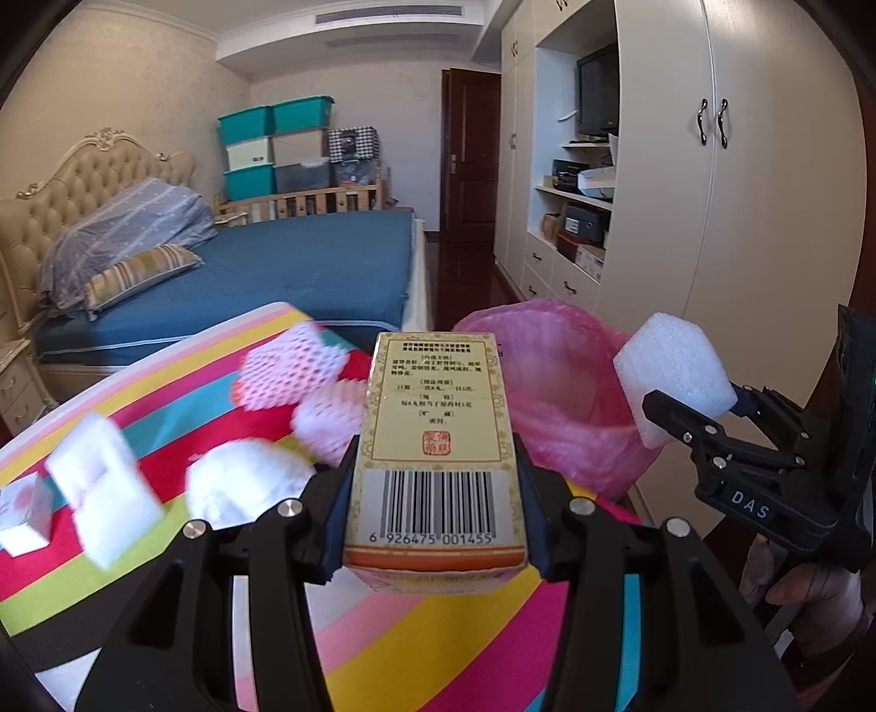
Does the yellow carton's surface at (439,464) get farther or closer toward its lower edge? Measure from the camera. closer
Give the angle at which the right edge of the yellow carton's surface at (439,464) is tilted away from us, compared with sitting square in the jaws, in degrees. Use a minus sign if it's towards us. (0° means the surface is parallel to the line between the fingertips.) 1
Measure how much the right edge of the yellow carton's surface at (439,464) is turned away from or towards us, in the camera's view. away by 2°
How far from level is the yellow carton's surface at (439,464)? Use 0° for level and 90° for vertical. 10°
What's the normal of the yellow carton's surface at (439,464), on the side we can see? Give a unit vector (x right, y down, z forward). [0.03, -0.72, -0.69]
